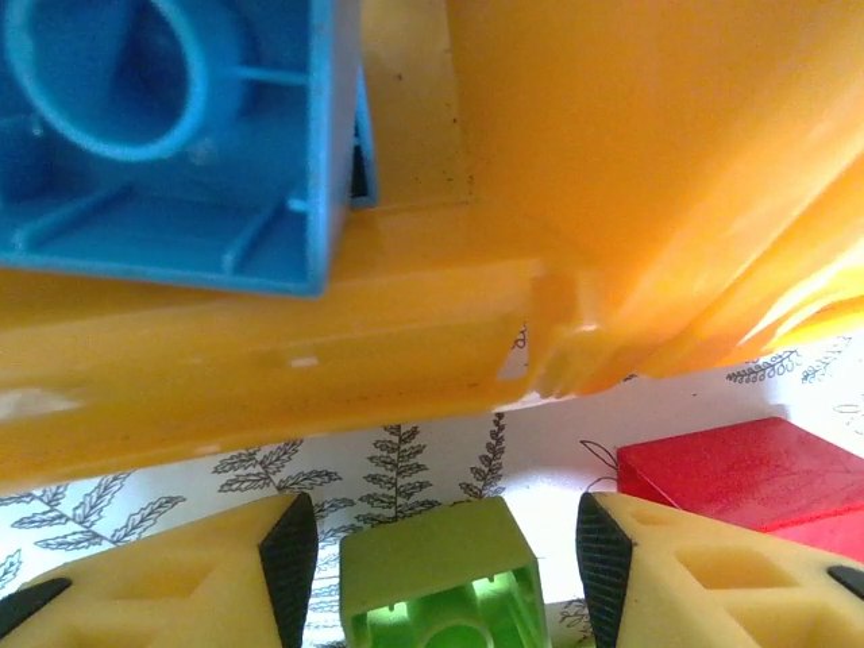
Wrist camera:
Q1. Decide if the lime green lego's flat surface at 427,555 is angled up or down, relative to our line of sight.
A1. Up

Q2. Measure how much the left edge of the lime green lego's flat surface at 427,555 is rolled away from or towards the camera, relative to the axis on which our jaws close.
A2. 8° away from the camera

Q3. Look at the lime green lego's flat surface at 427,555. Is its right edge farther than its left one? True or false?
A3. False

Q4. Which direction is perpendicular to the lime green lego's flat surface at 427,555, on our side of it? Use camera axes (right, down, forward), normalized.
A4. x=-0.16, y=-0.96, z=-0.24

